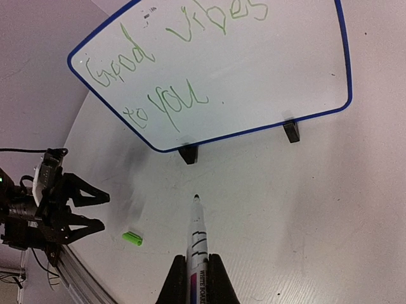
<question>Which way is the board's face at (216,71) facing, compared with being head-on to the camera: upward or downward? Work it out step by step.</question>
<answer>Normal (right, down, forward): [-0.12, 0.83, -0.54]
Result: downward</answer>
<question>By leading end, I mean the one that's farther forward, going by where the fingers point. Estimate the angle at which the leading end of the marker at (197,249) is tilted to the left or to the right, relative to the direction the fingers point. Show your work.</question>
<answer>Ends: upper (197,194); lower (196,303)
Axis, lower to upper (right, down, forward): [-0.02, -0.30, 0.95]
Fingers: [-0.02, -0.44, 0.90]
Result: 0 deg</answer>
